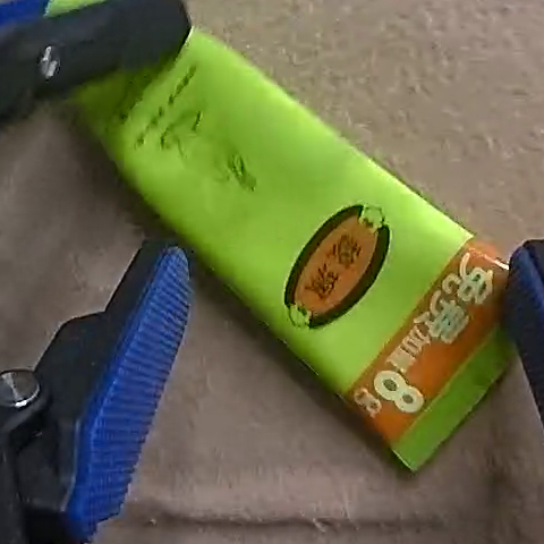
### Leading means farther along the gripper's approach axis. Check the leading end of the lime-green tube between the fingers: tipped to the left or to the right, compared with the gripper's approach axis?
Left

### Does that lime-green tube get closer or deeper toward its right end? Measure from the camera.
Closer

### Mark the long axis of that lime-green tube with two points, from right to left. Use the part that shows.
(490, 393) and (122, 49)

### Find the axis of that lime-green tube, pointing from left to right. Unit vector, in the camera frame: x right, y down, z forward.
x=0.65, y=0.65, z=-0.39

